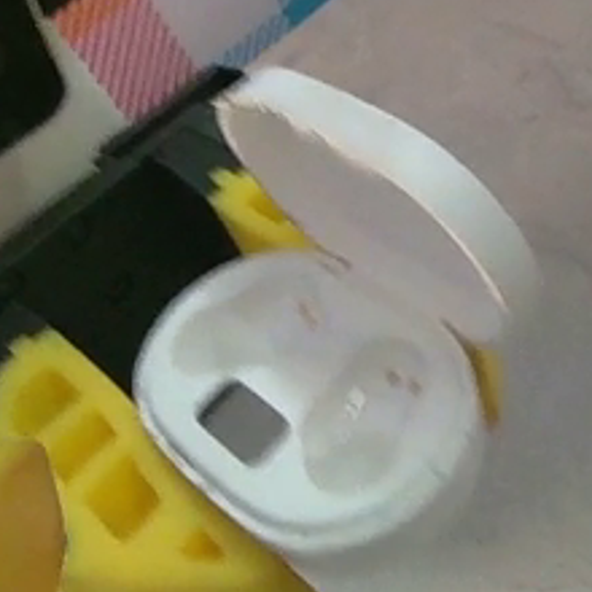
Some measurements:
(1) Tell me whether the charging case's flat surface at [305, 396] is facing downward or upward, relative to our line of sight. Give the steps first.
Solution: Normal (right, down, forward): (-0.34, -0.61, -0.72)
Result: Up.
